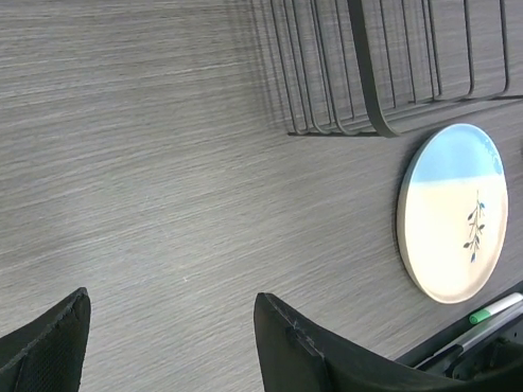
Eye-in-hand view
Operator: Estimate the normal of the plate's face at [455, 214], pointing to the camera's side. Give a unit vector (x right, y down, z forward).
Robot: x=0.62, y=-0.02, z=-0.78
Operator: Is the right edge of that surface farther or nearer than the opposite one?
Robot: farther
